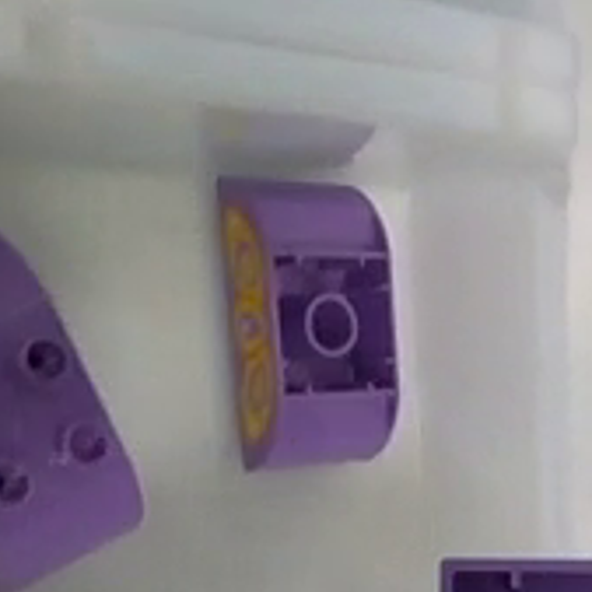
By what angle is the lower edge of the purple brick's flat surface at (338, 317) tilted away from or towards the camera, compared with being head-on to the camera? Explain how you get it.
Normal (right, down, forward): x=0.40, y=-0.14, z=-0.91
Result: 8 deg towards the camera
